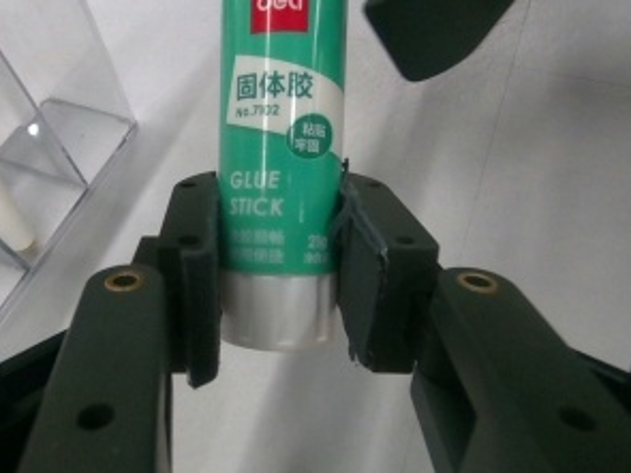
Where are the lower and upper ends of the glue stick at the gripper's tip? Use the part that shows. (278, 350) and (285, 0)
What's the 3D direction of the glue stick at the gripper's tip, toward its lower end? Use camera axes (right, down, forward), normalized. [-0.02, 1.00, 0.04]
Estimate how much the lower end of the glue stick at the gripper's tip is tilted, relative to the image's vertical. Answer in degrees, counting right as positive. -1
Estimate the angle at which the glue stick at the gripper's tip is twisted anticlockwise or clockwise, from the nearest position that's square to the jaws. 1° clockwise.
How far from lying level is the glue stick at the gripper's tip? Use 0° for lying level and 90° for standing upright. 34°.
